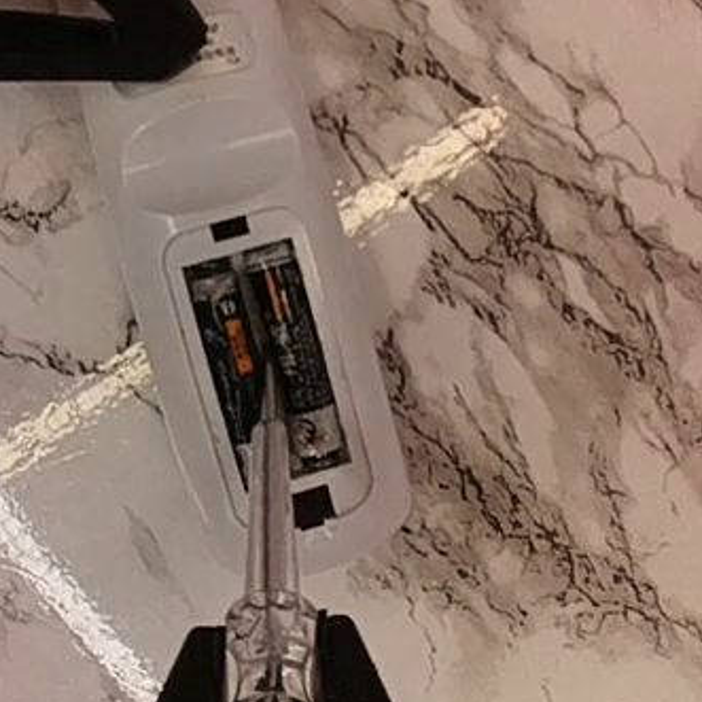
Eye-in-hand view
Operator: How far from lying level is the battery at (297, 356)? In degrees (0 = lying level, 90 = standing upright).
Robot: 1°
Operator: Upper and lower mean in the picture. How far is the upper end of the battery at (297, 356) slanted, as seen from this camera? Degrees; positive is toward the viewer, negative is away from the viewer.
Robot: 8
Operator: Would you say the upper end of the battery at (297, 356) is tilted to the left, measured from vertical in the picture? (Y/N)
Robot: Y
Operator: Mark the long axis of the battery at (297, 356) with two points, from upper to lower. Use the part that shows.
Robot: (270, 244) and (324, 468)
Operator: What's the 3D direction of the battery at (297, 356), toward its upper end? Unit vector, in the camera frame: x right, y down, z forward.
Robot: (-0.23, -0.96, -0.14)
